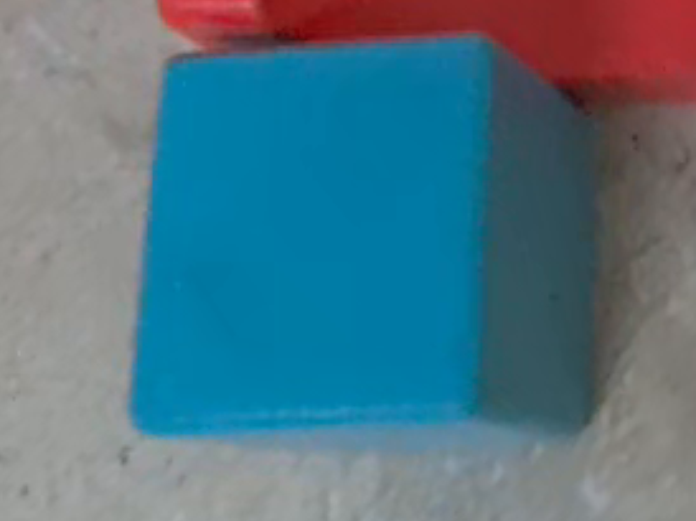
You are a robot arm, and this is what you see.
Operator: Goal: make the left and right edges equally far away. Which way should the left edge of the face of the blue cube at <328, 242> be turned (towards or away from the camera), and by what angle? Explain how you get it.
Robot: Normal (right, down, forward): x=-0.42, y=-0.13, z=-0.90
Result: Turn it towards the camera by 25°
